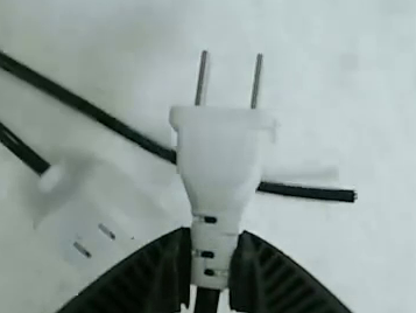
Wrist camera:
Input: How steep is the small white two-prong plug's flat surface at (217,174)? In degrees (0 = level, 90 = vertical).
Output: 14°.
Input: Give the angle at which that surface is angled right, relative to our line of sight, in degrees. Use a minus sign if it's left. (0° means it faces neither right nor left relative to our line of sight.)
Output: -5
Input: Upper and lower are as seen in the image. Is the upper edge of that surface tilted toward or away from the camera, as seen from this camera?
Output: Toward.
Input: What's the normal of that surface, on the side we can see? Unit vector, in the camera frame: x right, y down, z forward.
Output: x=-0.11, y=0.27, z=-0.96
